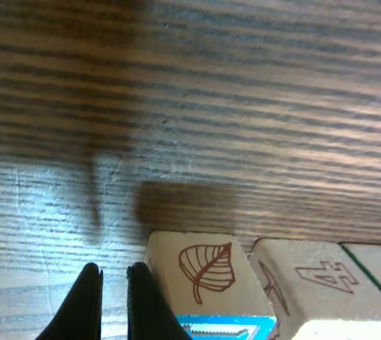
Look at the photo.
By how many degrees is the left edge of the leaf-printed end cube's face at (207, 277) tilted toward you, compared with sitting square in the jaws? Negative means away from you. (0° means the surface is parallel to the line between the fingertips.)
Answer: 1
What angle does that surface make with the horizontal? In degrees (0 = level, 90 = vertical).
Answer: 89°
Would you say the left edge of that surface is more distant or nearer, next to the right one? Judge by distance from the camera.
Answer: nearer
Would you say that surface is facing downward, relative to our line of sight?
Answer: no
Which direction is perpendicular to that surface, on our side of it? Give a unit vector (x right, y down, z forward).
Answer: [0.15, -0.86, -0.49]
